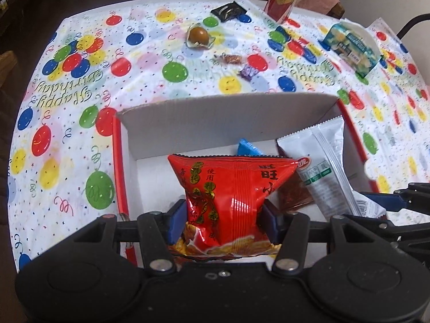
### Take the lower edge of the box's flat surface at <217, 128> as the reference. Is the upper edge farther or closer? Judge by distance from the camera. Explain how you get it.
Normal (right, down, forward): [0.24, 0.89, -0.40]
Result: closer

